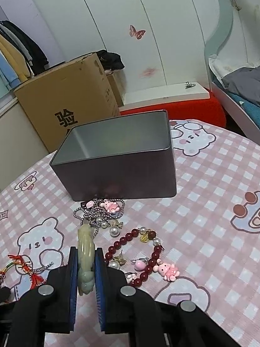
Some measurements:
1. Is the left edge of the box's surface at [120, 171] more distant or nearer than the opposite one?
More distant
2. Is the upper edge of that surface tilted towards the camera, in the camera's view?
Yes
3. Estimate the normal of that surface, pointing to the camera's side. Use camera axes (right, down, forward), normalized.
x=-0.12, y=0.67, z=-0.73
